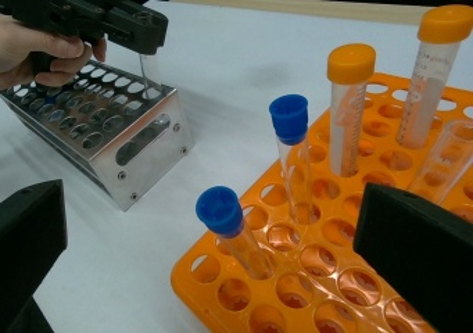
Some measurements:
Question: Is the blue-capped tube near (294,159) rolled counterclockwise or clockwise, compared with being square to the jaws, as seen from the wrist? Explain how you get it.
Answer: Ends: lower (303,224); upper (285,95)
Axis, upper to lower (right, down, forward): (0.22, 0.65, 0.73)
Fingers: (-0.18, -0.31, 0.93)
Result: CCW

